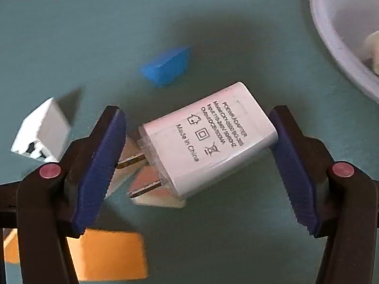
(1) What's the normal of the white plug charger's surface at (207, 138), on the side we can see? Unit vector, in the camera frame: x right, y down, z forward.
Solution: x=-0.03, y=-0.32, z=-0.95
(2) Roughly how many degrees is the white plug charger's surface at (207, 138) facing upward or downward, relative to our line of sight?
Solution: upward by 19°
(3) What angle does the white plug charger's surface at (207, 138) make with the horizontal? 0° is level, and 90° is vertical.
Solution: 7°
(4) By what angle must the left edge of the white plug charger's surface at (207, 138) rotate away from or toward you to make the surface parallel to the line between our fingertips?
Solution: turn it toward me by 1°
